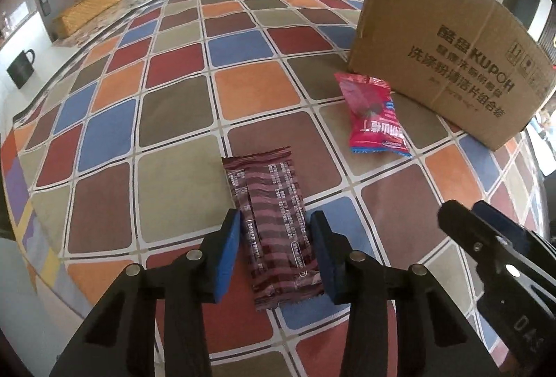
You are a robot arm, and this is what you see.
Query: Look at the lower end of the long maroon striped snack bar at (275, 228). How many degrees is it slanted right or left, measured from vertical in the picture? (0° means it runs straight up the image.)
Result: right by 11°
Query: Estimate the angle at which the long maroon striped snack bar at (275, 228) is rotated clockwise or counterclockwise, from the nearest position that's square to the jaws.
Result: counterclockwise by 15°
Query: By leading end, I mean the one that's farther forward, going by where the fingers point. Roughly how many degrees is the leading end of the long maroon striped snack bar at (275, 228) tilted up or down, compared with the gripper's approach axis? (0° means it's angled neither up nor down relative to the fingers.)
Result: up by 48°
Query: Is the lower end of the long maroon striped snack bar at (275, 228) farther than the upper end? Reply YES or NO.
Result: NO
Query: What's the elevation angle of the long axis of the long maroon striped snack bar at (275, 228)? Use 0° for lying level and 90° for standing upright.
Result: 2°
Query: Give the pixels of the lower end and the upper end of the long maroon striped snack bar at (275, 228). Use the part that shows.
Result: (291, 304) and (260, 150)
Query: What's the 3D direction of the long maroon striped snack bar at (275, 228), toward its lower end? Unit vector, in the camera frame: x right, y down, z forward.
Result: x=0.19, y=0.92, z=-0.33
